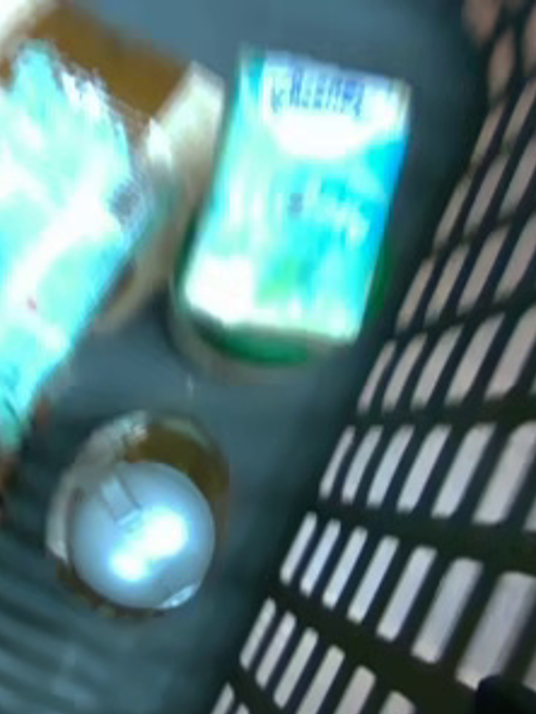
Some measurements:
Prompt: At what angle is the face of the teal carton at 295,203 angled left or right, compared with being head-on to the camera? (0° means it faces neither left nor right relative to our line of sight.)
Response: 7 degrees right

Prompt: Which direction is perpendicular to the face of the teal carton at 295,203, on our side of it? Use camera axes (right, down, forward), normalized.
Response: (0.10, -0.06, -0.99)

